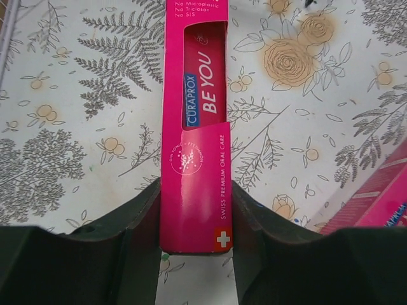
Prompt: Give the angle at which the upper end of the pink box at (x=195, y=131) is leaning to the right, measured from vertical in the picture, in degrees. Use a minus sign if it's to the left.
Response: -2

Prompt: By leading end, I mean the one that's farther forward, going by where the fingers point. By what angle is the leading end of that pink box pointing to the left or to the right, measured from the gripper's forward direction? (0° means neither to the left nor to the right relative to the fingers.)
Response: 3 deg left

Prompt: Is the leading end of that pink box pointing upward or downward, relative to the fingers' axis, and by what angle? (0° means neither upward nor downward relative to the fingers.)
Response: 21 deg up

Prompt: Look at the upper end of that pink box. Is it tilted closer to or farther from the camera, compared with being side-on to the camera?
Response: farther

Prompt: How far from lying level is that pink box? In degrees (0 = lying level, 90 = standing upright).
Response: 7 deg

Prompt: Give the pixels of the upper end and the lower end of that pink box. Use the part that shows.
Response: (x=190, y=0) and (x=199, y=253)

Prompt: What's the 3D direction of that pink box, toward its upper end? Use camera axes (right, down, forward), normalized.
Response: x=-0.04, y=-0.94, z=0.33

